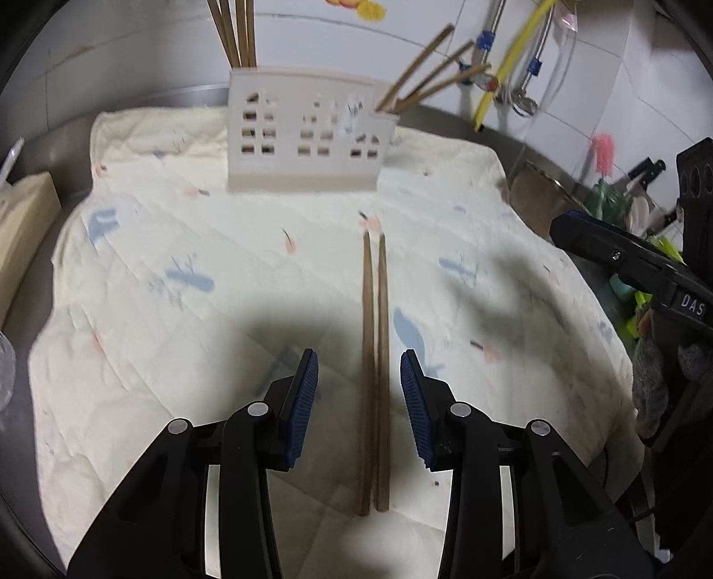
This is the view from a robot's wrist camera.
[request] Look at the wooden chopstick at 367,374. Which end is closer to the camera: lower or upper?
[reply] lower
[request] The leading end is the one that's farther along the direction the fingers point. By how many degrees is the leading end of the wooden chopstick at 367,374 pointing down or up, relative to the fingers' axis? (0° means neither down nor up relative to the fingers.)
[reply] 32 degrees up
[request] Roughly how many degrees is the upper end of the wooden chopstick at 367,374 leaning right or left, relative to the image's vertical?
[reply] 1 degree right
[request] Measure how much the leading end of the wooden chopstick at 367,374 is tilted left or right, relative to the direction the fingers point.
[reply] 2 degrees right
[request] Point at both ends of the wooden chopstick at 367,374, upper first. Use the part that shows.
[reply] 368,230 and 365,516
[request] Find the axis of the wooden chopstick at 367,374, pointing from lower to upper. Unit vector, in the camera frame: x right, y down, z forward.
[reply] [0.03, -0.74, 0.68]
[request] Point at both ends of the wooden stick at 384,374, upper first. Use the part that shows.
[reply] 381,233 and 382,511
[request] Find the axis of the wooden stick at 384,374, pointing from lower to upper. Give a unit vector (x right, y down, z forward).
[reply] [0.05, -0.73, 0.68]
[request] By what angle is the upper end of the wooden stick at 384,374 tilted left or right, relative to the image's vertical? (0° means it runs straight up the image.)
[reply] 0 degrees
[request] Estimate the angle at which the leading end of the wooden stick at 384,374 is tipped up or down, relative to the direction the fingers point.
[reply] 32 degrees up
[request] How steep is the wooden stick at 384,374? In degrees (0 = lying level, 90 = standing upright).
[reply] 0 degrees
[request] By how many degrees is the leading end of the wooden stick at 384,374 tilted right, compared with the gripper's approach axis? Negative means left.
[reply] 3
